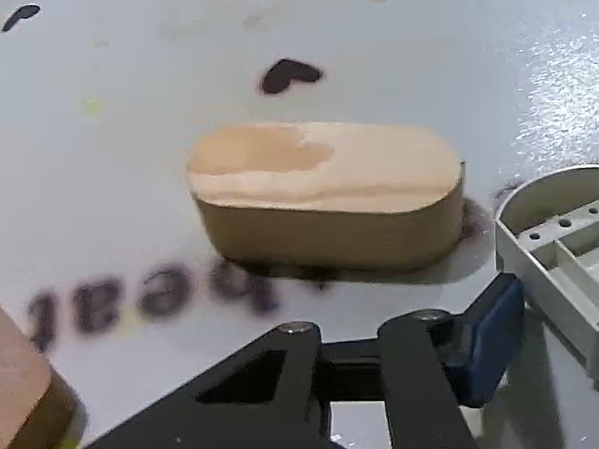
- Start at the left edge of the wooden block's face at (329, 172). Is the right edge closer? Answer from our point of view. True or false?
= true
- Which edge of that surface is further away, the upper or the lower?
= upper
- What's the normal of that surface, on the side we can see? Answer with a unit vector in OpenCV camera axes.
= x=-0.18, y=-0.67, z=-0.72
